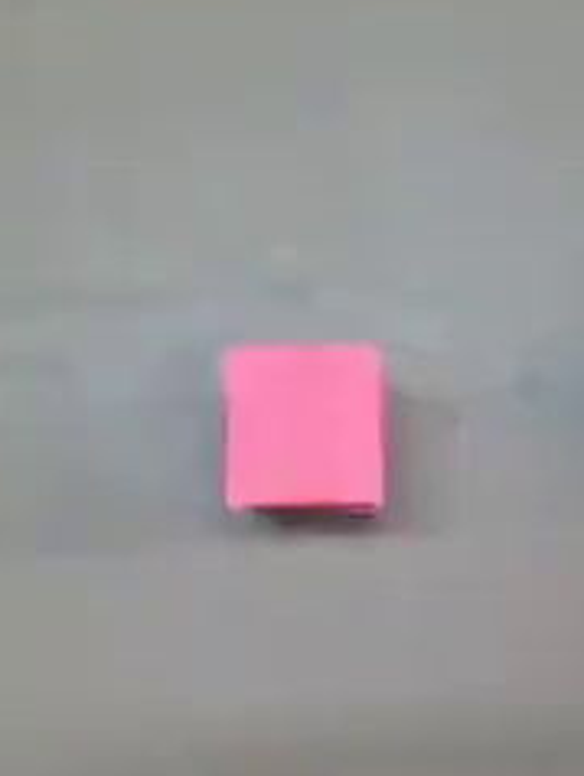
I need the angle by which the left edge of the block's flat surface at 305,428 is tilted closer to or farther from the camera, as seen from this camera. 4° farther
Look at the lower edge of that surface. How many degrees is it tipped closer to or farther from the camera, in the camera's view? 2° closer
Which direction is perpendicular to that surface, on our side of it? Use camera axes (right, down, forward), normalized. x=-0.07, y=-0.07, z=-1.00
